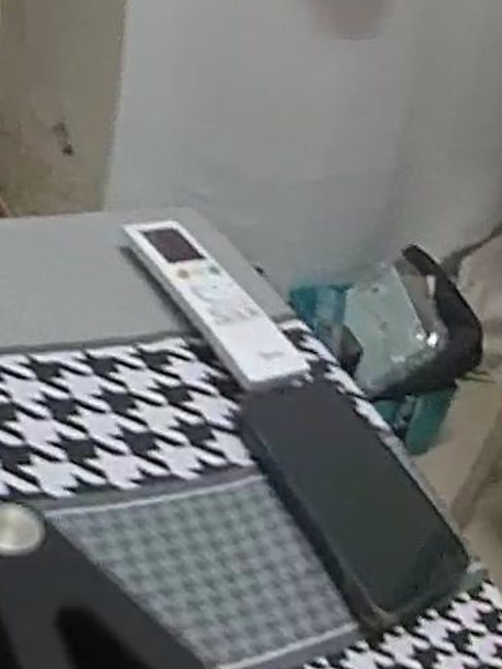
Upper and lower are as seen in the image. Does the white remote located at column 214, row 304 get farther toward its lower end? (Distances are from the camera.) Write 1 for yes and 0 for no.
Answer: 0
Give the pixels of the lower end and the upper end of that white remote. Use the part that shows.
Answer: column 289, row 397 and column 133, row 213
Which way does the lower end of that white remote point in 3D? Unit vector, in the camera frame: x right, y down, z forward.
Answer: [0.54, 0.56, -0.63]
